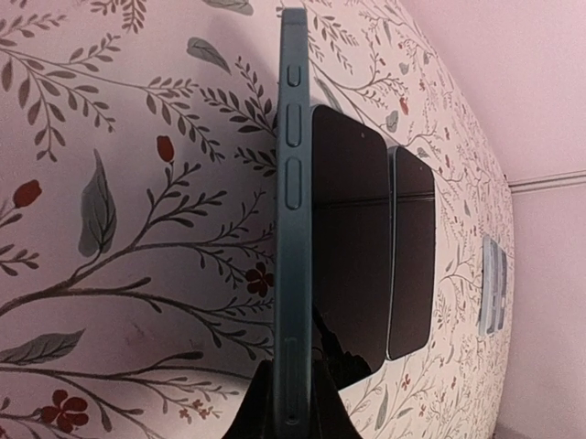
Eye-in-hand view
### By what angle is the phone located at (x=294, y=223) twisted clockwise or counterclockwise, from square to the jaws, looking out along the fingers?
1° clockwise

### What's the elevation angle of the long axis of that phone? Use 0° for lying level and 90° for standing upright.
3°

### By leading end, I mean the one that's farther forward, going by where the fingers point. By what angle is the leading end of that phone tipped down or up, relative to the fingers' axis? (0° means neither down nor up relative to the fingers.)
53° up

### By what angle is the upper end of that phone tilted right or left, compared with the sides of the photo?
1° right

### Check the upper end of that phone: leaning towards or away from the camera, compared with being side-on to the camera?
away from the camera

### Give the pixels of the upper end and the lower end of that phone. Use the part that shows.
(x=296, y=8) and (x=291, y=438)

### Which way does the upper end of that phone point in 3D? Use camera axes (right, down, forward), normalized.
(0.01, -0.98, 0.19)

